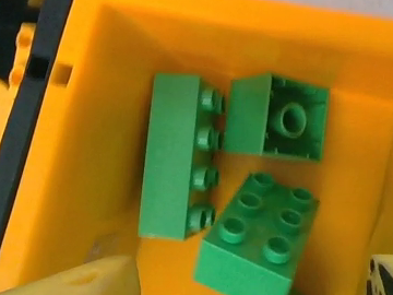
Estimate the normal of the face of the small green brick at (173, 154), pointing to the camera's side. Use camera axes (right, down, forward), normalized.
[-0.29, -0.03, -0.96]
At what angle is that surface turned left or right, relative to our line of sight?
20° left
